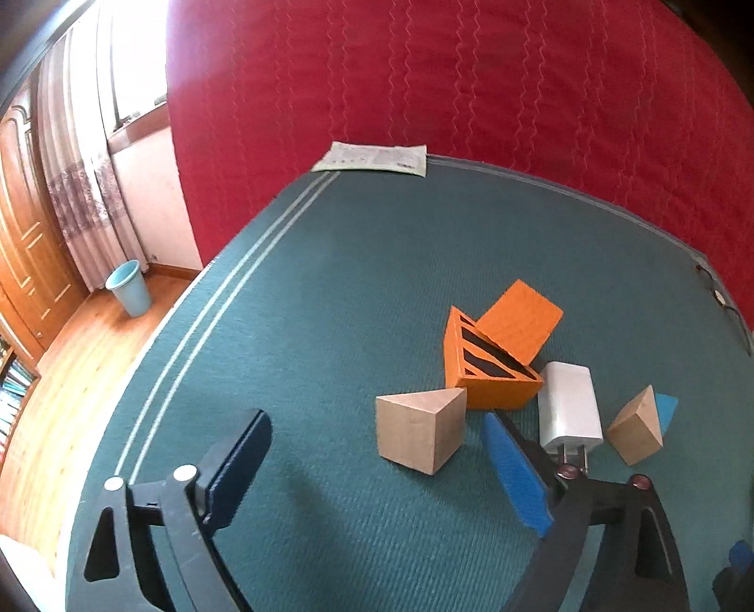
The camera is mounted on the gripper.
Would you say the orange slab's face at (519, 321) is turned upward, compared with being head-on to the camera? yes
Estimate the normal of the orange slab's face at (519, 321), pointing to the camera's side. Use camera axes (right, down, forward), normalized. x=-0.08, y=-0.59, z=-0.80
